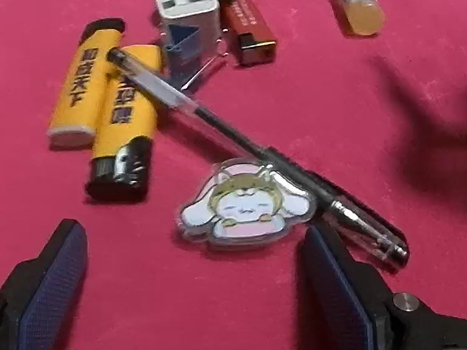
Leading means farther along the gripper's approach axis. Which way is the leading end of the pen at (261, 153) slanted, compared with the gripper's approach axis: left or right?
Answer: left
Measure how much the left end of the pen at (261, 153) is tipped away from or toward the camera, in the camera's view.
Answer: away by 19°
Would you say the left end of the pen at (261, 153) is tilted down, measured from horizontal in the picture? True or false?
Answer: false
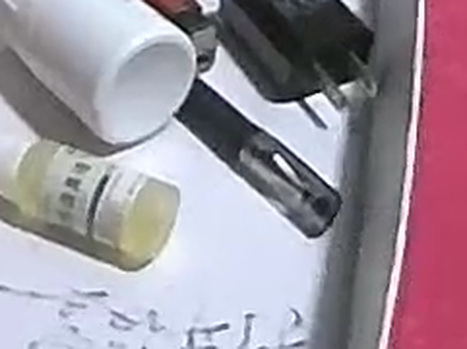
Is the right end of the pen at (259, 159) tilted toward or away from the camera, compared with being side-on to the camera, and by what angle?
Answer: toward by 26°
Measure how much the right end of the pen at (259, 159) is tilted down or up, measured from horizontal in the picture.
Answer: down by 39°
